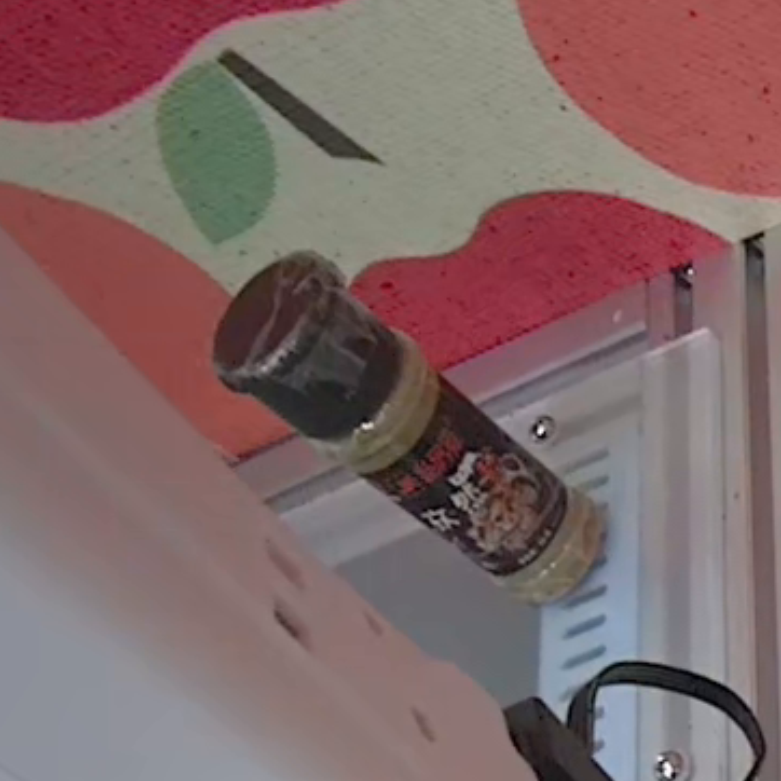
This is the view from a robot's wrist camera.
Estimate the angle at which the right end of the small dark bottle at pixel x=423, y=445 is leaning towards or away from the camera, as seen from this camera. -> away by 28°
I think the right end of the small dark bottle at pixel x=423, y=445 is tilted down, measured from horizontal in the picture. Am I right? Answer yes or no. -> yes
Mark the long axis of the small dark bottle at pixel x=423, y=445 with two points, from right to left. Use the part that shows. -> x=586, y=576 and x=237, y=293
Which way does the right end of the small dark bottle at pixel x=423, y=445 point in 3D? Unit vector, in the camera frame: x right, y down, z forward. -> (0.70, 0.57, 0.44)
